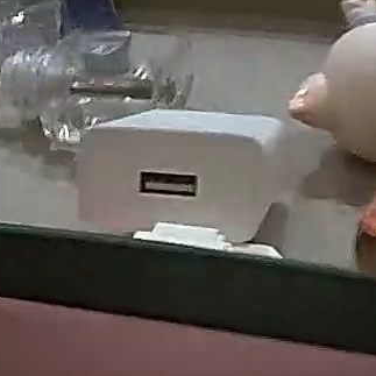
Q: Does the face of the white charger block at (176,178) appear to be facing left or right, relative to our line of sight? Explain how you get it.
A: Normal (right, down, forward): x=-0.20, y=0.04, z=-0.98
Result: Left.
